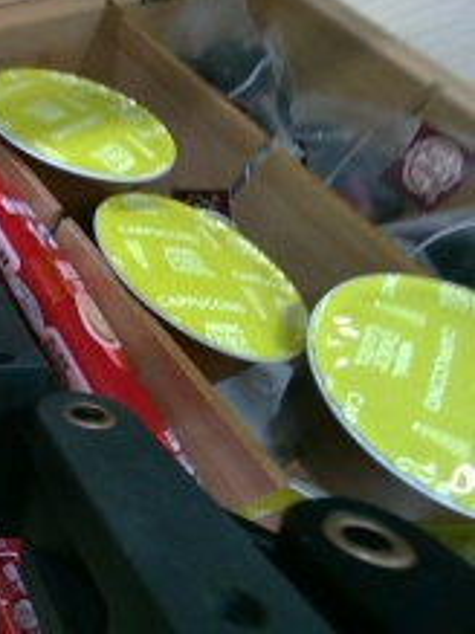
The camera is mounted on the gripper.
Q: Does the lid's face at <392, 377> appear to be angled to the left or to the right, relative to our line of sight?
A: to the right
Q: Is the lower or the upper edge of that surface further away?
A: the upper edge
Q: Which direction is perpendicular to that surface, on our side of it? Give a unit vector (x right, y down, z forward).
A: x=0.38, y=-0.56, z=-0.74
